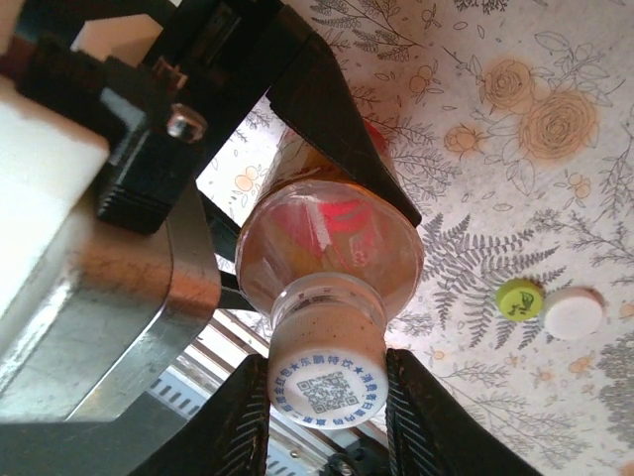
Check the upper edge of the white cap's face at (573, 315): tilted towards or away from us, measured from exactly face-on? towards
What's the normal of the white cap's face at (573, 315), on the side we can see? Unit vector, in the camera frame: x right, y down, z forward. (-0.10, 0.41, -0.91)
